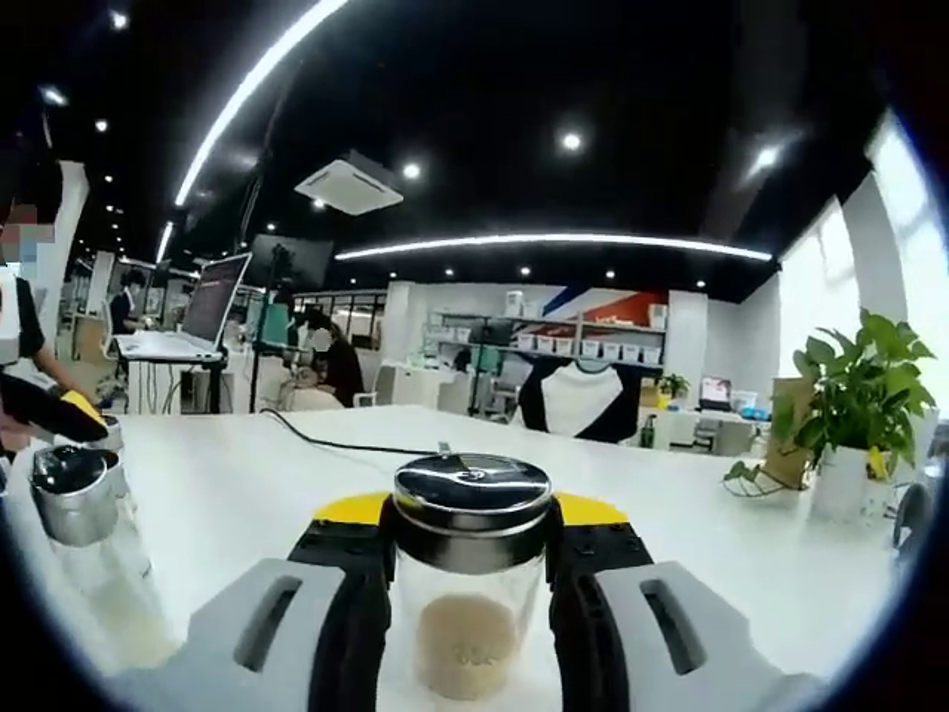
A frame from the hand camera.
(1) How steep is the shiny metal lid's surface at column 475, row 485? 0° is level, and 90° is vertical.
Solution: 8°
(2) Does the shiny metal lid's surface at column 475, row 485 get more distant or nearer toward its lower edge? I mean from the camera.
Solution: Nearer
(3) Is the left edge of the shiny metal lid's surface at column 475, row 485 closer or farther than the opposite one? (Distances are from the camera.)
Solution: Closer
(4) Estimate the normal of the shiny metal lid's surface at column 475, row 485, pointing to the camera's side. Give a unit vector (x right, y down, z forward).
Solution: x=0.08, y=-0.99, z=-0.11
